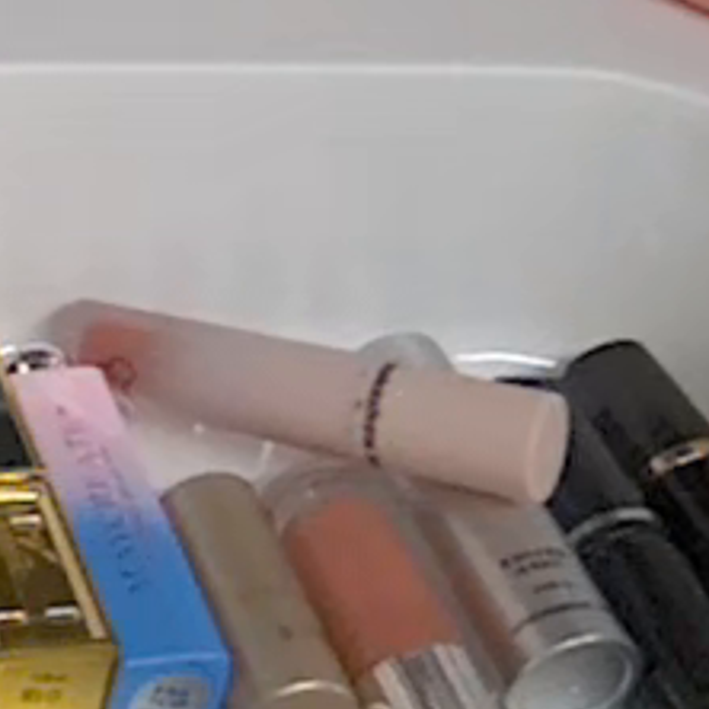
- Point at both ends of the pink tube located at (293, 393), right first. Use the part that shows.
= (562, 461) and (46, 330)
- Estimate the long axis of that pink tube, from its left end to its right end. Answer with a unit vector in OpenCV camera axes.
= x=0.93, y=0.21, z=-0.29
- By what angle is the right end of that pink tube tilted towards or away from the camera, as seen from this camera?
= towards the camera by 18 deg
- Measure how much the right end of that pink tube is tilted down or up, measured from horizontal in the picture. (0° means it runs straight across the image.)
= down by 14 deg
